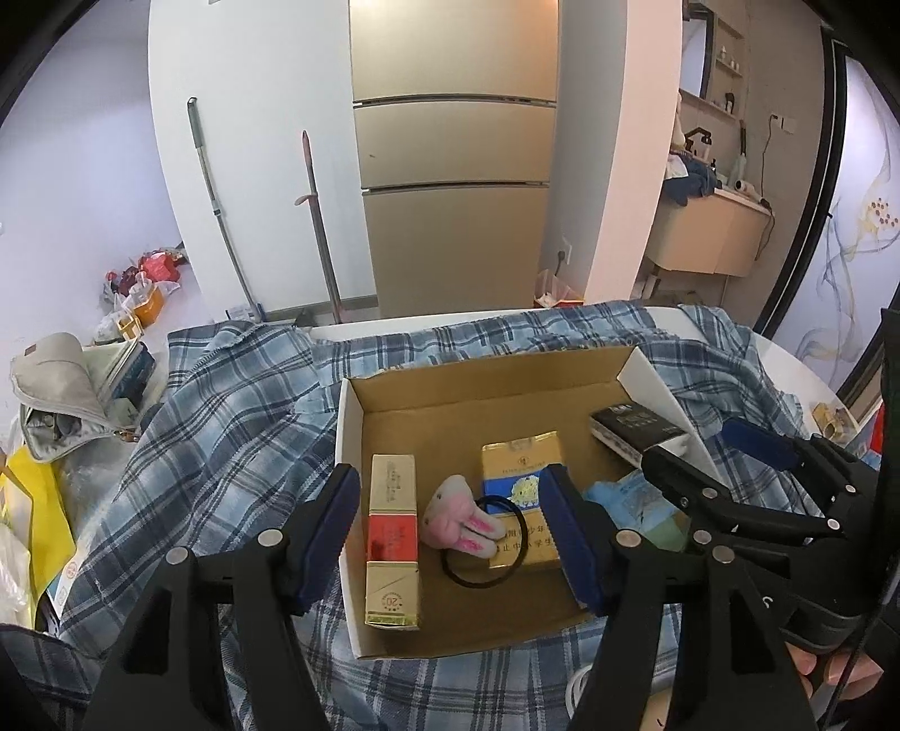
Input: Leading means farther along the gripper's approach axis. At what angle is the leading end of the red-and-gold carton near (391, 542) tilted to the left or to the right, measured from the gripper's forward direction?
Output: 4° left
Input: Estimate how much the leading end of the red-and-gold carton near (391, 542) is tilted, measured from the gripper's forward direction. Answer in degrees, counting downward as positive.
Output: -29
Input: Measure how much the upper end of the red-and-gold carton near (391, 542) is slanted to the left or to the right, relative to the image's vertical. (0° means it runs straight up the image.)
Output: 0°
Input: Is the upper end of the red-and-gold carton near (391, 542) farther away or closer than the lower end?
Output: farther away
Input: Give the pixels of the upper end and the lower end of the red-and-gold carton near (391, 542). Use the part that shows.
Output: (393, 454) and (392, 628)
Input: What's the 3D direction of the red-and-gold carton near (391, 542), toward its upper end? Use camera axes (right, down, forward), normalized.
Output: (-0.06, -0.67, 0.74)
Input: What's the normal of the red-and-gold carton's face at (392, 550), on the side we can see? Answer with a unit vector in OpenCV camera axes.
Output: (0.04, -0.74, -0.68)
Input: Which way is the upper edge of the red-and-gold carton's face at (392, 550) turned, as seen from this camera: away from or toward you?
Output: away
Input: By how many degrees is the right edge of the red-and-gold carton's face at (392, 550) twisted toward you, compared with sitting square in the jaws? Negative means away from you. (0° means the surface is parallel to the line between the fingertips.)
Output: -1
